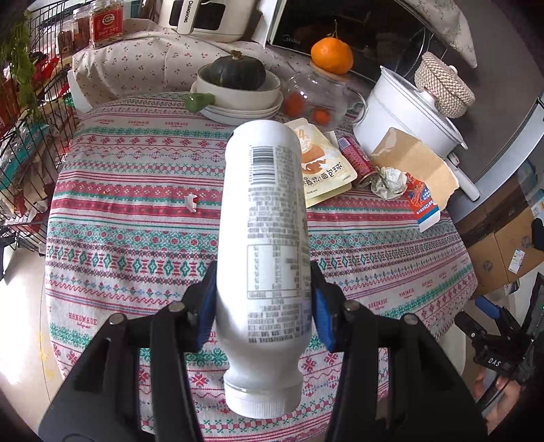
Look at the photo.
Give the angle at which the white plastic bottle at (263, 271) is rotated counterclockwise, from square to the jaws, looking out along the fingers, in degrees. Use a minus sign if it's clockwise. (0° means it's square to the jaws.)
-1
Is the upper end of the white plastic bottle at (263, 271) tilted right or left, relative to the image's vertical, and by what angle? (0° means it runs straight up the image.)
right by 1 degree
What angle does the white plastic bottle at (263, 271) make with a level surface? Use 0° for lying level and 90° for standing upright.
10 degrees
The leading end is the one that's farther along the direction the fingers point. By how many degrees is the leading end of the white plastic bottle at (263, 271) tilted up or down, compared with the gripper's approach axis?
up by 53 degrees
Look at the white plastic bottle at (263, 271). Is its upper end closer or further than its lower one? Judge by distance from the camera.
further
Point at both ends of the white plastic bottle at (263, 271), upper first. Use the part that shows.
(265, 120) and (260, 418)
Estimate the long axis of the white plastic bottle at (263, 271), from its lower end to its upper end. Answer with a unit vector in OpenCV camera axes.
(0.00, -0.94, 0.33)
